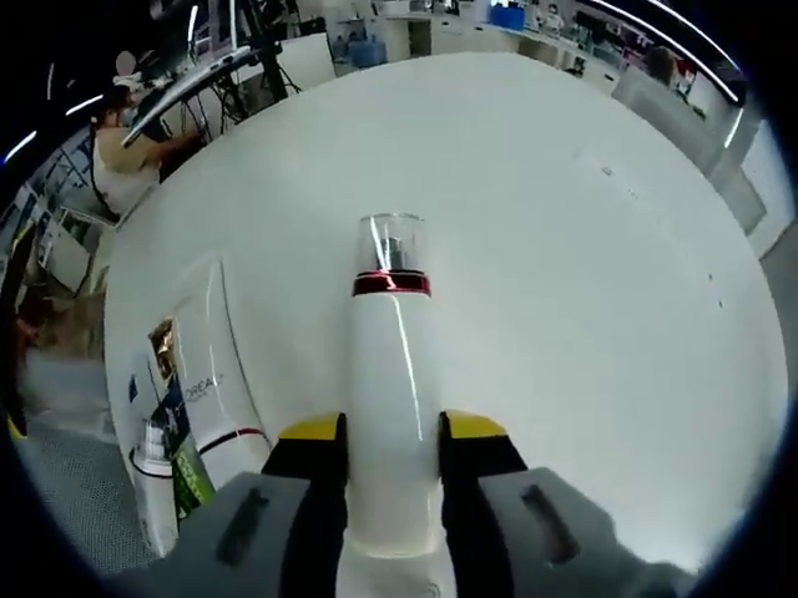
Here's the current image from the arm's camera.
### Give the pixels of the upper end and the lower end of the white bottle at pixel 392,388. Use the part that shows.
389,213 and 396,557

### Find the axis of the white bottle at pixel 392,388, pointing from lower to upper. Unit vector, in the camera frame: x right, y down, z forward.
x=-0.02, y=-0.88, z=0.47

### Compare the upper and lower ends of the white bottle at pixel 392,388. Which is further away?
Upper.

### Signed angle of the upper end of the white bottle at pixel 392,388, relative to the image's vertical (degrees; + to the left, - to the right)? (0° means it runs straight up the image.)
1

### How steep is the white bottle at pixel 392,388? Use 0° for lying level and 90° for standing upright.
3°.

